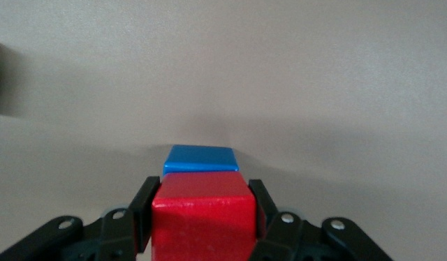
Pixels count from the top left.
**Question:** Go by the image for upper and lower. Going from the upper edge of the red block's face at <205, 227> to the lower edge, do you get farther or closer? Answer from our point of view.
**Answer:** Farther.

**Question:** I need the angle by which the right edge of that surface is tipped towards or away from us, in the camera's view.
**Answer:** 3 degrees away from us.

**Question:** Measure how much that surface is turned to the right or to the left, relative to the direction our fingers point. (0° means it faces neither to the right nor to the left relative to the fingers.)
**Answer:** 6 degrees to the right.

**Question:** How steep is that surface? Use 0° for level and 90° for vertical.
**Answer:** 5 degrees.

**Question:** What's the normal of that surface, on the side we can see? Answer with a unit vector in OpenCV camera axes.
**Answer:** (0.10, 0.13, -0.99)

